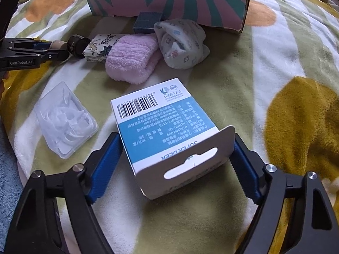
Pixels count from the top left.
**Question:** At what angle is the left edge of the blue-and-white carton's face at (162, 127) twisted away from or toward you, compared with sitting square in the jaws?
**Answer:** 4 degrees away

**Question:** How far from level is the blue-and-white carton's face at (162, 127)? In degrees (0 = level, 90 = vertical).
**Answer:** 10 degrees

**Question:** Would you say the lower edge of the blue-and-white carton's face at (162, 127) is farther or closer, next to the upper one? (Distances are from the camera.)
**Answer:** closer

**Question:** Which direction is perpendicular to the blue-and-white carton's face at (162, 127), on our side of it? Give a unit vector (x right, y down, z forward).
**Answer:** (-0.09, -0.55, -0.83)

